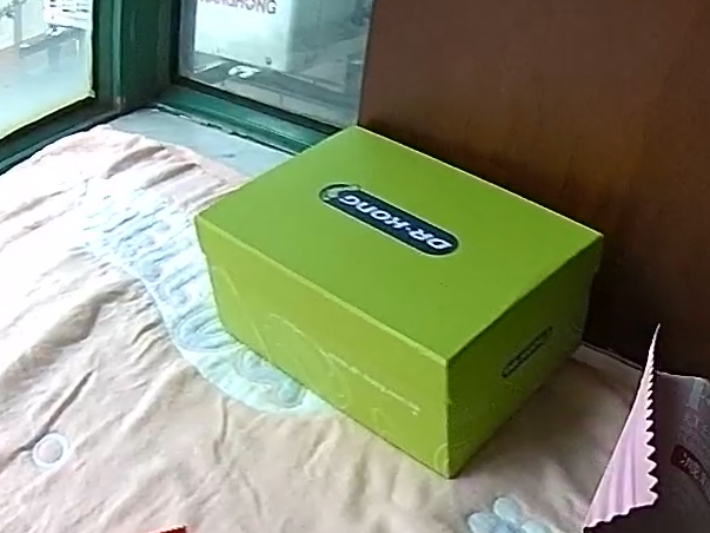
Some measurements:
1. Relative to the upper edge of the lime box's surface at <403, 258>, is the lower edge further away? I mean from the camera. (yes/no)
no
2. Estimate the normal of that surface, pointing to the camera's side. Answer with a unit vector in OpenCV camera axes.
(-0.08, -0.80, -0.60)
